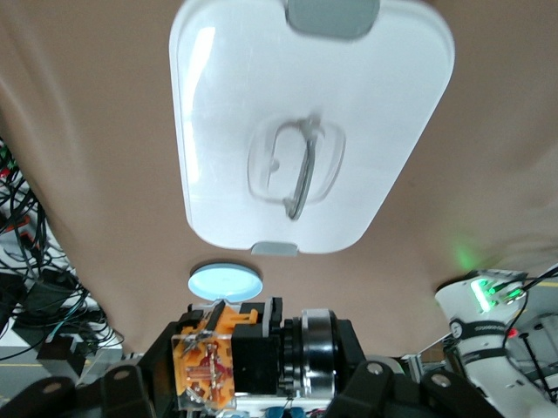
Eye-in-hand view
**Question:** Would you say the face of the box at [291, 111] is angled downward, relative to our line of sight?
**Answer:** yes

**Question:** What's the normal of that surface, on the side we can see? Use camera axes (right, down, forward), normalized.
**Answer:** x=0.04, y=0.77, z=-0.64

